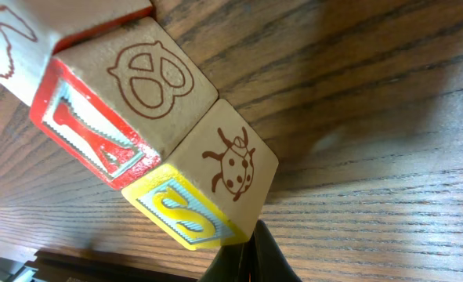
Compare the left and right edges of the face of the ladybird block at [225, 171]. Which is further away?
Right
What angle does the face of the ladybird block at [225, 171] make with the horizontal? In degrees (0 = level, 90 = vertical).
86 deg
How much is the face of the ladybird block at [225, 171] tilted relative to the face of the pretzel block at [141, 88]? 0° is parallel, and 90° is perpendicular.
0 deg
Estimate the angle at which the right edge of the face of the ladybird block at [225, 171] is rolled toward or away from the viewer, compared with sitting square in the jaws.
43 deg away
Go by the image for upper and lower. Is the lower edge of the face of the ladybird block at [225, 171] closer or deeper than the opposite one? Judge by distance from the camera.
Closer
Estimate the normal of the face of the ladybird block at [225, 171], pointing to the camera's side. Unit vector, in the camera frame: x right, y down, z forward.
(0.63, -0.33, -0.70)
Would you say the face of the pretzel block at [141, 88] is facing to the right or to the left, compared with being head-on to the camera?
Right
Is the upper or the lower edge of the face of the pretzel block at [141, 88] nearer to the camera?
Lower
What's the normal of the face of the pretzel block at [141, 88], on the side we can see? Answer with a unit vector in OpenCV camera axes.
(0.63, -0.33, -0.70)
